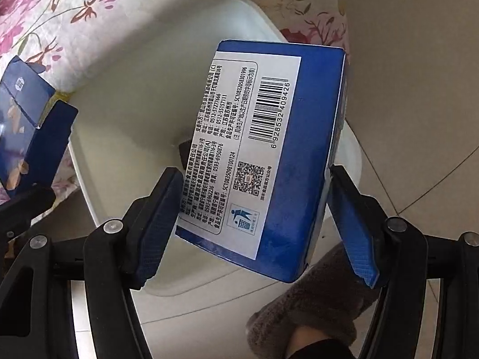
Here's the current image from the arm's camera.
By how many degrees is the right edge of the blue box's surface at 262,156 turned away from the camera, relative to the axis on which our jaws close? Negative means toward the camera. -22
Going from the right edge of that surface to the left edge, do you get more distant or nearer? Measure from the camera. more distant
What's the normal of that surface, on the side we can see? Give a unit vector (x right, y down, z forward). x=-0.43, y=0.03, z=-0.90
